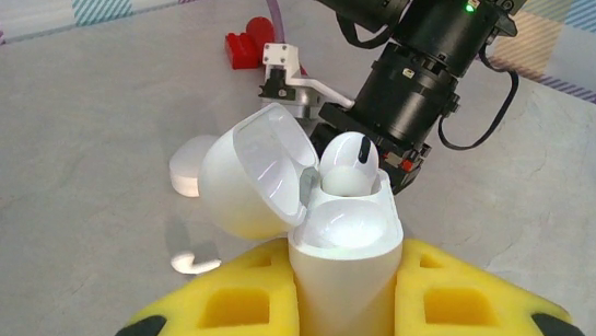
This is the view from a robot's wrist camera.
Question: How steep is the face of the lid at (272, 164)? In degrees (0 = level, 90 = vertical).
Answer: 48 degrees

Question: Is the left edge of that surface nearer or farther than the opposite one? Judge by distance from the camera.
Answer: Nearer

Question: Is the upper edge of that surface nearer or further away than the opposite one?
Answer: Further away

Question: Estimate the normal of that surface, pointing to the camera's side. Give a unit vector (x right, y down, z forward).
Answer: [0.79, -0.53, -0.31]

